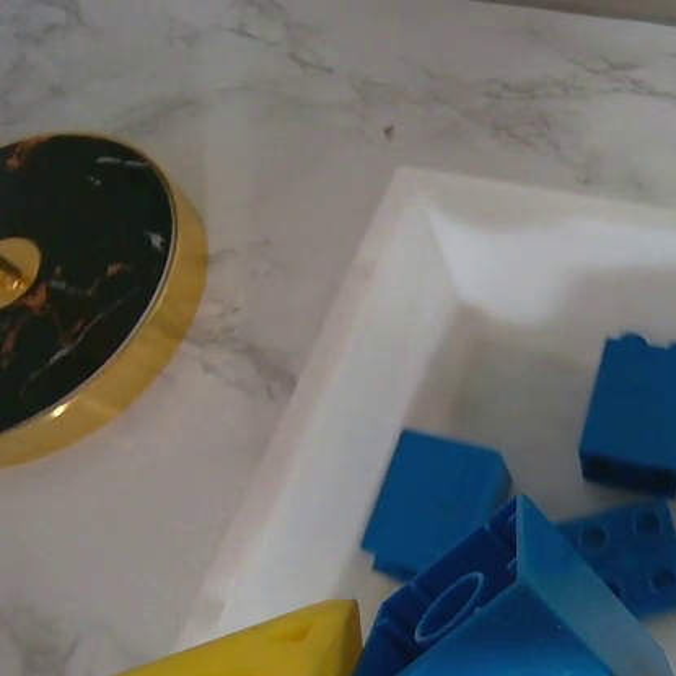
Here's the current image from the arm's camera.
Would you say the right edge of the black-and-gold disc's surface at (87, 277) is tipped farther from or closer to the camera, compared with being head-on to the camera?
closer

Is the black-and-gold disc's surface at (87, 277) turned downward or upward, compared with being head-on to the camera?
up

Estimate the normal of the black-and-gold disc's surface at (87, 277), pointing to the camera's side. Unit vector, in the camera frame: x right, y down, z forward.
x=-0.36, y=-0.46, z=-0.81

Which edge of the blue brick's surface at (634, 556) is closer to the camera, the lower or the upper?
lower

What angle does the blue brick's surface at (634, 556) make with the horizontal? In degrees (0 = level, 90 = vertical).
7°

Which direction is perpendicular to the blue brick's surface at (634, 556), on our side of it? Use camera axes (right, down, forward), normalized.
x=-0.24, y=-0.49, z=-0.84

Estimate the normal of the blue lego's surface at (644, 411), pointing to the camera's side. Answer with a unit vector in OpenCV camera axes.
x=-0.38, y=-0.48, z=-0.79

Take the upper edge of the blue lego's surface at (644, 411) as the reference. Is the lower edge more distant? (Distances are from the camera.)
nope

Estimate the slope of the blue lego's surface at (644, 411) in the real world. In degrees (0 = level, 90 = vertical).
1°

